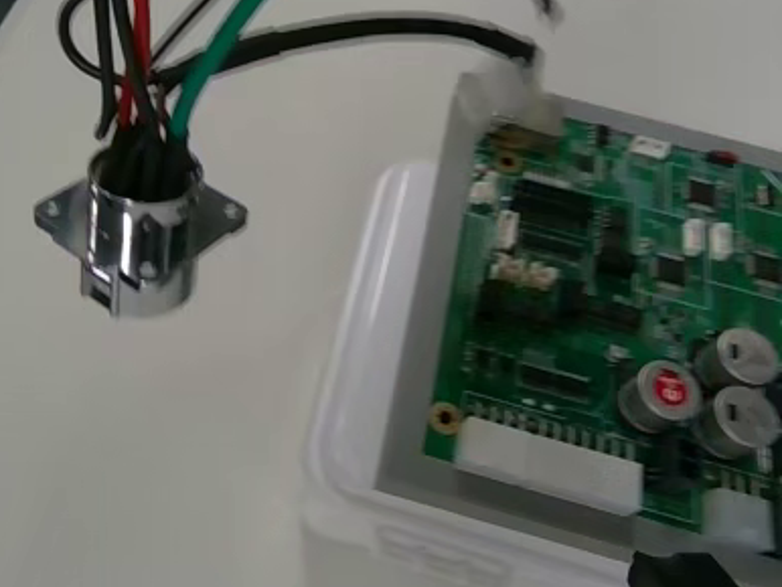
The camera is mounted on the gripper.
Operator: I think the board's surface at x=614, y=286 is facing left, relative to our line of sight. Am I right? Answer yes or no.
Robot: No.
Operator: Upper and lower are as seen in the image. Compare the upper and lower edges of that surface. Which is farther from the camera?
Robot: Upper.
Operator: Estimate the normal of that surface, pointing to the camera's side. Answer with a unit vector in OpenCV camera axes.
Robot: (0.19, -0.42, -0.89)
